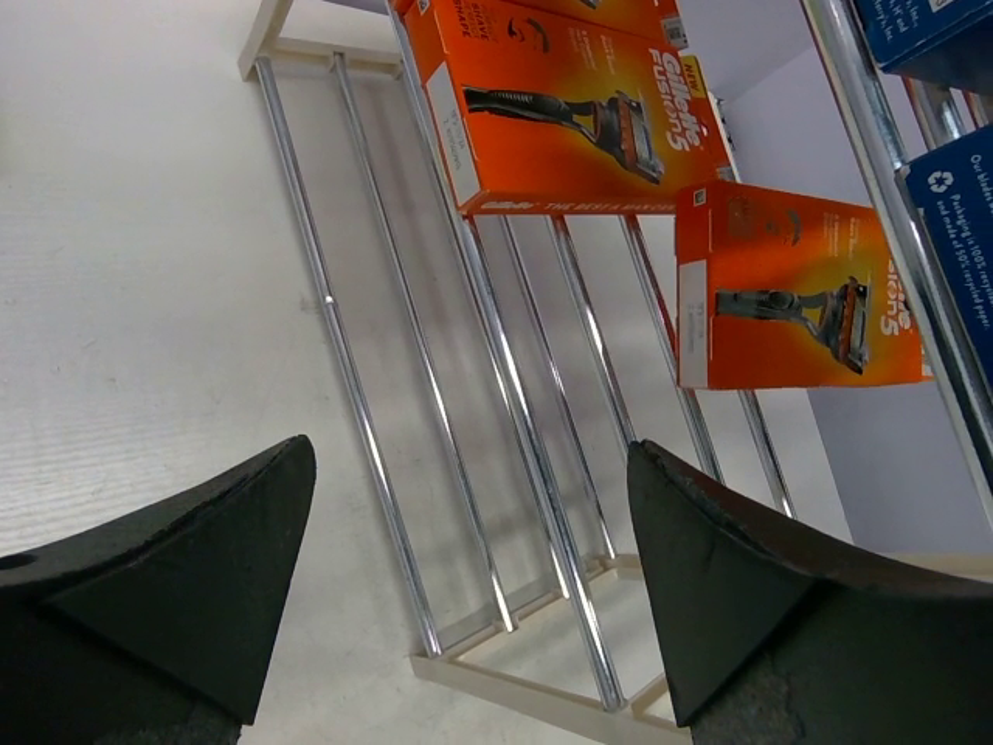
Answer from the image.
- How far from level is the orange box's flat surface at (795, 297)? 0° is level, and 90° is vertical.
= 15 deg
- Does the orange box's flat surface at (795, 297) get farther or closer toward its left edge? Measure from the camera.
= Closer
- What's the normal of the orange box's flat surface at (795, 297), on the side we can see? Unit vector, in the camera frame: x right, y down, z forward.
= (0.43, -0.04, -0.90)
